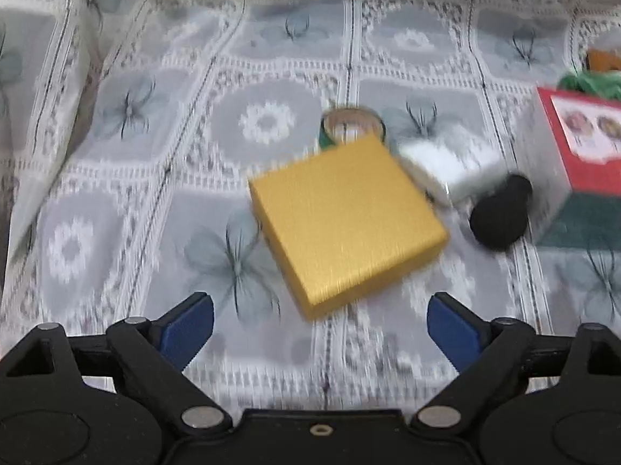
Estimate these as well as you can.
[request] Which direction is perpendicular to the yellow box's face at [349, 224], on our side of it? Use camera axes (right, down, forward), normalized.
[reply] (-0.02, -0.46, -0.89)
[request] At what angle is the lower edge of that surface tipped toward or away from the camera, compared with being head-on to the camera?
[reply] 29° toward the camera
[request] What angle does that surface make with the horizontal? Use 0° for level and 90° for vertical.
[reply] 3°
